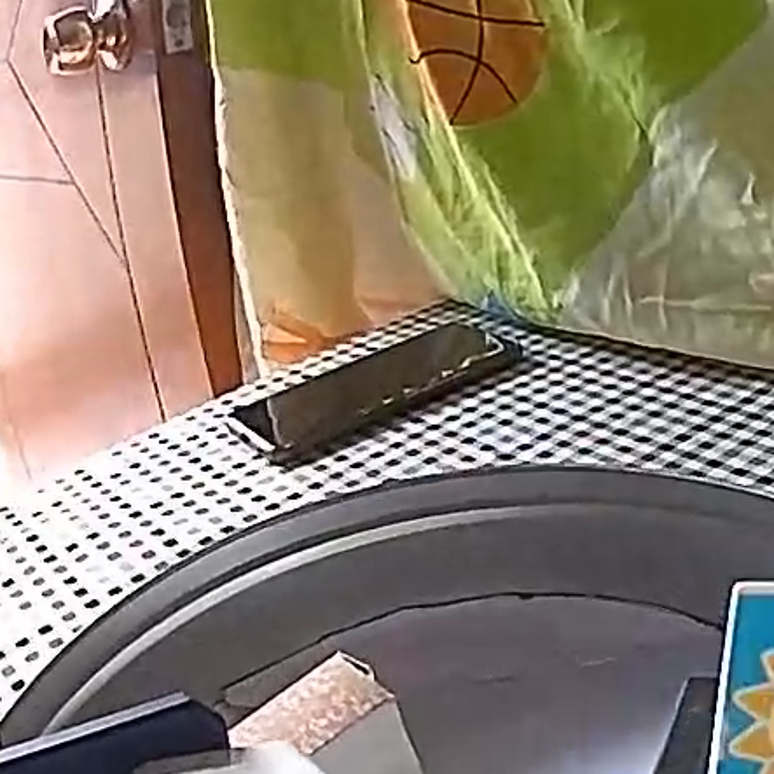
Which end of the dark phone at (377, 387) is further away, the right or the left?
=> The right end.
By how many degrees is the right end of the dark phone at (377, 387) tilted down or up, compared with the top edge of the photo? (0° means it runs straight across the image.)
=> 21° up.
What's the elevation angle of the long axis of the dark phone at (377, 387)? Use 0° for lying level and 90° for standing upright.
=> 1°.
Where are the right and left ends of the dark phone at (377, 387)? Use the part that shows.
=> (515, 334) and (240, 442)
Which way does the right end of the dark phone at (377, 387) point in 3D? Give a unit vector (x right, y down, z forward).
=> [0.88, -0.33, 0.35]
